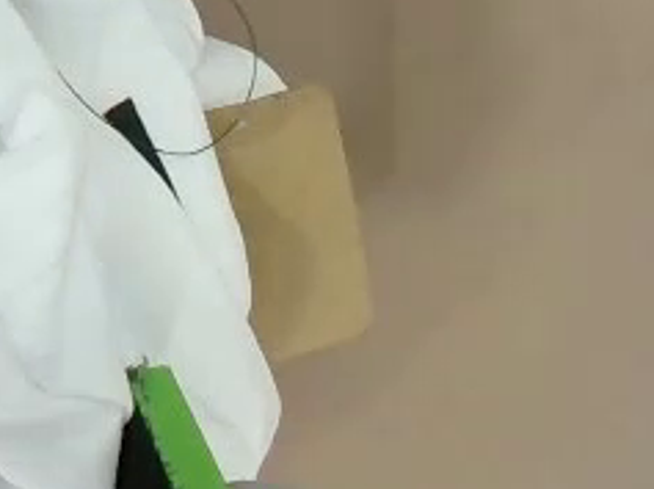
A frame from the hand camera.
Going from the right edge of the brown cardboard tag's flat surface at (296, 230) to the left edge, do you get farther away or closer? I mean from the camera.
closer
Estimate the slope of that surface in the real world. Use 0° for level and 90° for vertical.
28 degrees
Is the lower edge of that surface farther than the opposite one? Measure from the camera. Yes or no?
yes
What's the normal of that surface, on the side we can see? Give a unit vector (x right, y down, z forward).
(0.30, 0.65, -0.70)
